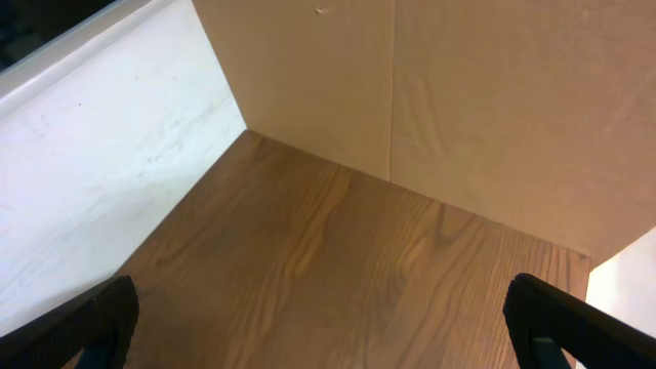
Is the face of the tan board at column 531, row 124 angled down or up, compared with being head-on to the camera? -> Down.
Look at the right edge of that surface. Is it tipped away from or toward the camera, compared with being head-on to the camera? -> Toward.
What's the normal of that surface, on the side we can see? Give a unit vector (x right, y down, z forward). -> [-0.50, 0.75, -0.44]
